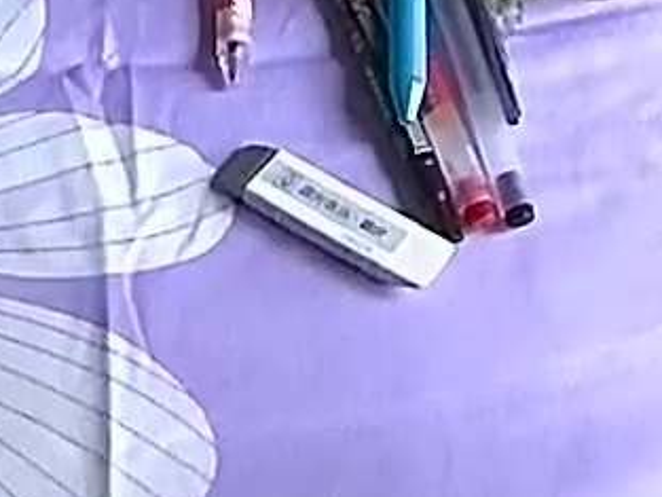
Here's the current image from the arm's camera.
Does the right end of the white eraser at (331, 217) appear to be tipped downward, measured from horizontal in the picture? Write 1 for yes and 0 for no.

1

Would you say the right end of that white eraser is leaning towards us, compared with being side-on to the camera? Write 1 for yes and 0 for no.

1

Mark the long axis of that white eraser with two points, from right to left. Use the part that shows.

(441, 272) and (223, 157)

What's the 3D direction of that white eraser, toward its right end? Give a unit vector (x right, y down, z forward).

x=0.84, y=0.52, z=-0.13

